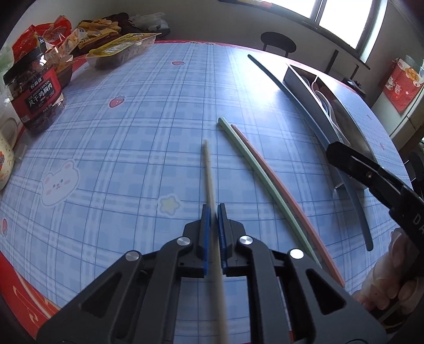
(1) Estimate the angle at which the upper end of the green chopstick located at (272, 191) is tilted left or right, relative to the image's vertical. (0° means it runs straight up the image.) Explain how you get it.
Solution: Ends: upper (219, 117); lower (318, 267)
Result: 34 deg left.
